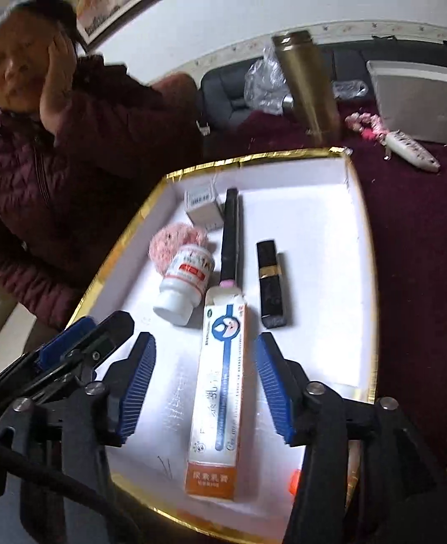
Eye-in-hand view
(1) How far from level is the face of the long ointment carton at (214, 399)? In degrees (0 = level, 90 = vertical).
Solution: 3 degrees
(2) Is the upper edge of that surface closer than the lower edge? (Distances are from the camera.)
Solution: no
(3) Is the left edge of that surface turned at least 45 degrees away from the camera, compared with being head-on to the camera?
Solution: no
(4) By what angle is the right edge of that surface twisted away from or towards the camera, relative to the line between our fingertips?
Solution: towards the camera by 25 degrees
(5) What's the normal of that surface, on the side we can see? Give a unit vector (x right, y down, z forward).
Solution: (-0.38, -0.63, -0.68)
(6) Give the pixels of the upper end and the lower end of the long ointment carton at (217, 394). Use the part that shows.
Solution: (225, 287) and (207, 498)
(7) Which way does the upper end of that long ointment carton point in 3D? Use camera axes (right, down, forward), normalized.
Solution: (0.05, -0.75, 0.66)
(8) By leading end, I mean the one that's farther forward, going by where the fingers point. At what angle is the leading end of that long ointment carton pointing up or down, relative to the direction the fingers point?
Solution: up by 34 degrees
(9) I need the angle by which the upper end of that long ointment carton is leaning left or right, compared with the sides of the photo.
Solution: right by 5 degrees
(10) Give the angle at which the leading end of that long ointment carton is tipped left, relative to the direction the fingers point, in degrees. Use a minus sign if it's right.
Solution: -7
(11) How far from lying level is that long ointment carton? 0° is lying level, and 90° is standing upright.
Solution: 1 degree
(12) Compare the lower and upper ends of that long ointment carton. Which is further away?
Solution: the upper end
